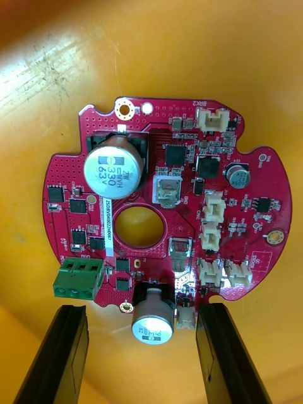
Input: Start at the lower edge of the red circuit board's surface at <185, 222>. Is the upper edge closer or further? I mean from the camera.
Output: Closer
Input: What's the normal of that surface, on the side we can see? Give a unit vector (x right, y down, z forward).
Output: [-0.07, 0.43, -0.90]
